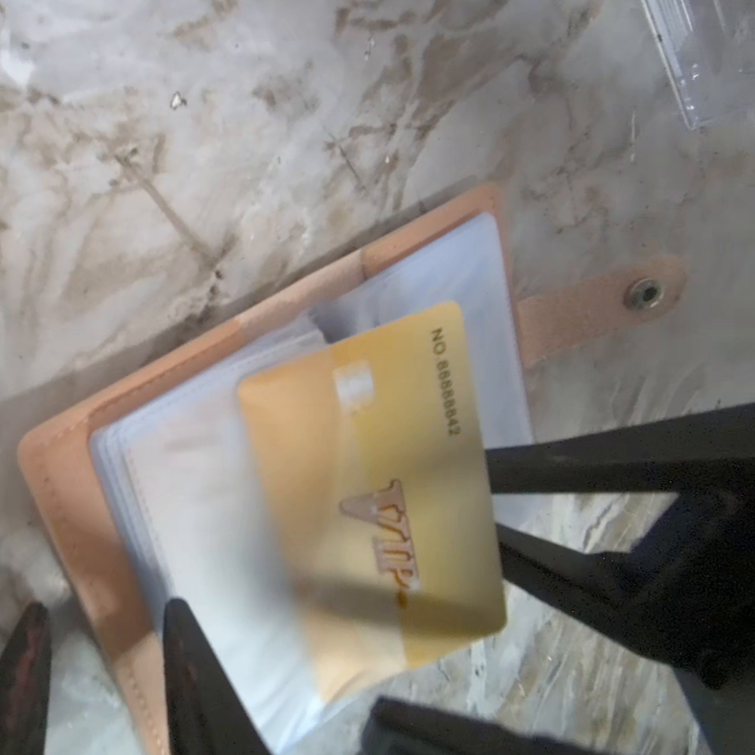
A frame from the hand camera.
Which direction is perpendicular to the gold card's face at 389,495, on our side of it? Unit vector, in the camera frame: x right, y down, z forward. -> [0.51, 0.18, -0.84]
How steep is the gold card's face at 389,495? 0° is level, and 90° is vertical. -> 22°.
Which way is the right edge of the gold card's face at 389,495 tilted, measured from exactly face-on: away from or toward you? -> Away.
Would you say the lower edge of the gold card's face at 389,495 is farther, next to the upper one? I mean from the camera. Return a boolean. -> True
